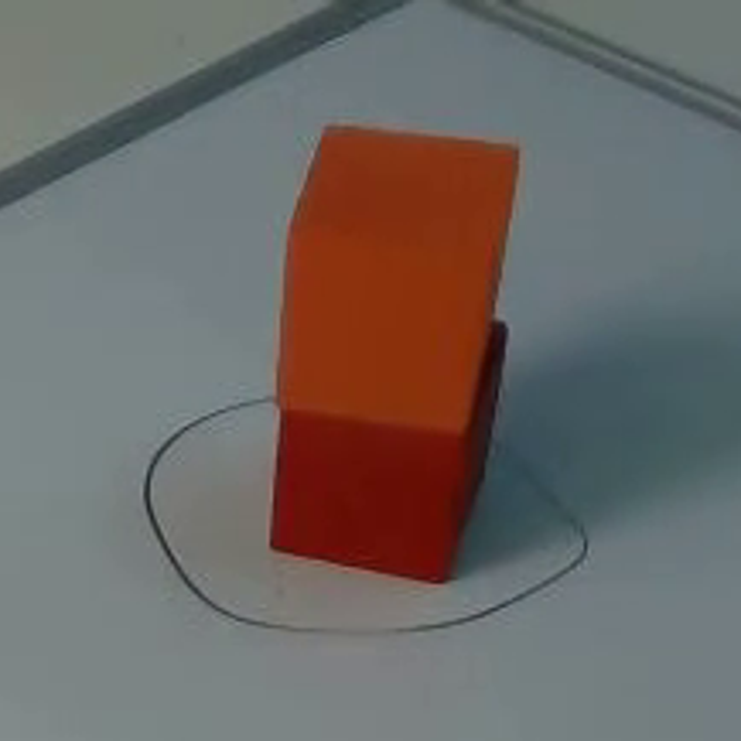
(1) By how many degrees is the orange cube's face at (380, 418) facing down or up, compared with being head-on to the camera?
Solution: 38° down
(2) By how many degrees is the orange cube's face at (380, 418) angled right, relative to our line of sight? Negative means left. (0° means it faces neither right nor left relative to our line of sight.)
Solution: -15
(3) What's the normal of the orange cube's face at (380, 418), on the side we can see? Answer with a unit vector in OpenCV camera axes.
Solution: (-0.20, 0.58, -0.79)
